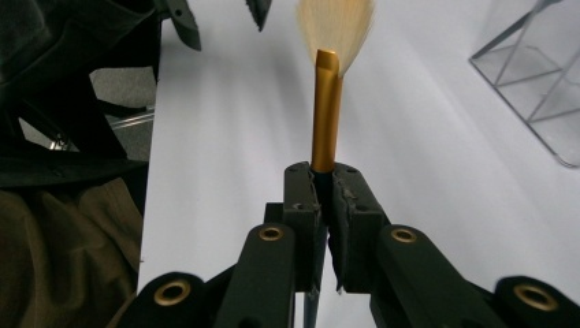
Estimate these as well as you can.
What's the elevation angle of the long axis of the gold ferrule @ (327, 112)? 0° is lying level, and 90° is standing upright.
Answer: 62°
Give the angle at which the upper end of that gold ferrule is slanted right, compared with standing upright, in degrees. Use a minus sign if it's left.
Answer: 9
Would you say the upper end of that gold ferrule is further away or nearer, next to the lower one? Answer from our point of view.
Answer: nearer
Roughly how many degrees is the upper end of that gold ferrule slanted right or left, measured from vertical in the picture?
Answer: 3° right
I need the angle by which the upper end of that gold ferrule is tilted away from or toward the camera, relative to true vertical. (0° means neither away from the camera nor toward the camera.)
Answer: 27° away
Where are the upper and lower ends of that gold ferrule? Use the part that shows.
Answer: (330, 49) and (324, 171)
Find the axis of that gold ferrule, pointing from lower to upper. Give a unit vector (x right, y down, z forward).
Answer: x=-0.01, y=-0.87, z=-0.49
